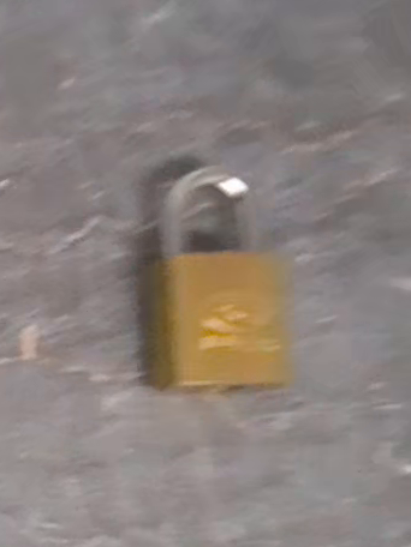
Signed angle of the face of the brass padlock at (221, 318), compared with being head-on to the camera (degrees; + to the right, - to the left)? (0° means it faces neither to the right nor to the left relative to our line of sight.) 37
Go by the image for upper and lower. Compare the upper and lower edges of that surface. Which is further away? upper
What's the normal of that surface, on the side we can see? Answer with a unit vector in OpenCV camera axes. (0.58, -0.21, -0.78)
